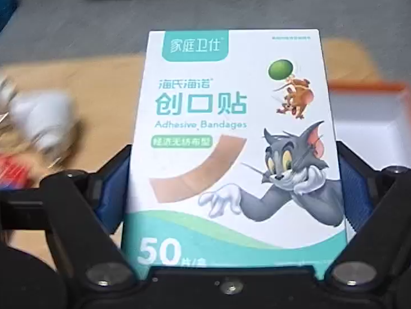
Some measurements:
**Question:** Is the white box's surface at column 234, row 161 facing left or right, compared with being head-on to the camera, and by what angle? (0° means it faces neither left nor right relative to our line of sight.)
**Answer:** 1° left

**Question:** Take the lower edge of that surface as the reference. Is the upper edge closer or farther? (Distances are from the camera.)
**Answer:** Farther

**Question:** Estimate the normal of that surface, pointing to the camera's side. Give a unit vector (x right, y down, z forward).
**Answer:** (-0.07, -0.42, -0.90)

